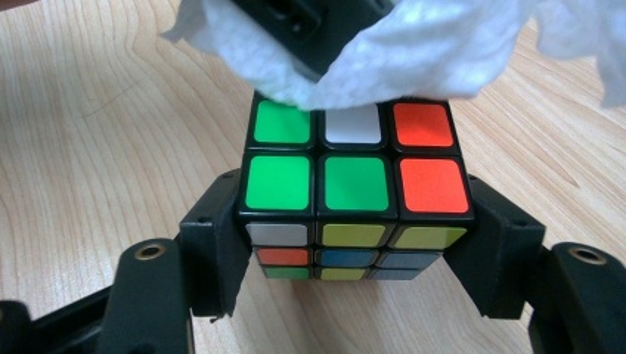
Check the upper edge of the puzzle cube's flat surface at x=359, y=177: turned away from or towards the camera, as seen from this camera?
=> Away
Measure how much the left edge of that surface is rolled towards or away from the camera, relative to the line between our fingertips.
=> 0 deg
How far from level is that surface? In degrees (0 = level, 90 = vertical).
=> 5 deg
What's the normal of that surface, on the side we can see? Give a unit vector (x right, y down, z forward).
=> (0.00, -0.49, -0.87)
